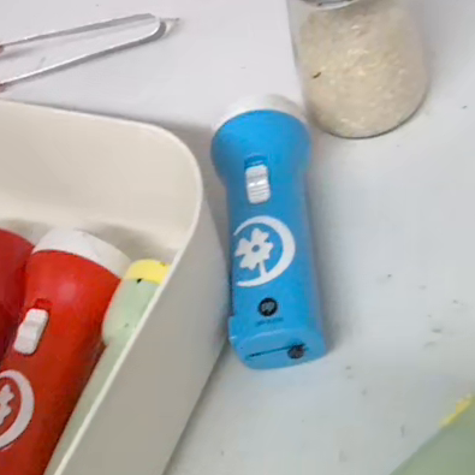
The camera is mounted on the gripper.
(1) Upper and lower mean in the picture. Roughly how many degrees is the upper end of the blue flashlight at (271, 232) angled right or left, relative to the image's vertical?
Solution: Left by 4°
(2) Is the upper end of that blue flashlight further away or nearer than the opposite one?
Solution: Further away
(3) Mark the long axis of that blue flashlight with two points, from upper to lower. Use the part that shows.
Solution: (262, 98) and (280, 367)
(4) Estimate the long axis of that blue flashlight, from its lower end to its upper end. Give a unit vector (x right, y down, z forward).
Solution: [-0.03, -0.84, 0.54]
